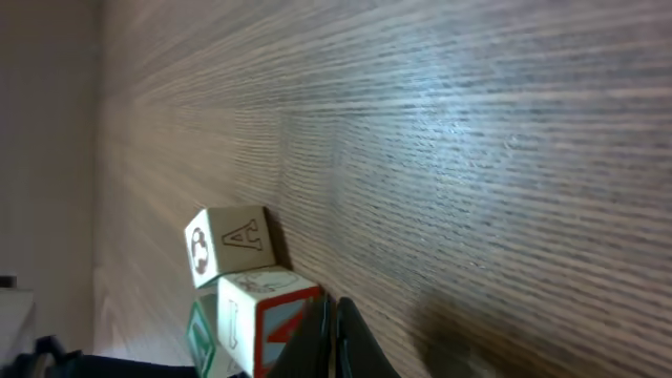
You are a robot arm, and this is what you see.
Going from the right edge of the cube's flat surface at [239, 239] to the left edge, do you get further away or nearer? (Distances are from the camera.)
nearer

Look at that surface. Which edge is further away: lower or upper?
upper

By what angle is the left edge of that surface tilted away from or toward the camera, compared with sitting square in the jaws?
toward by 35 degrees

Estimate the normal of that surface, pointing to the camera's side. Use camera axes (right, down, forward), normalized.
(0.58, -0.44, -0.69)

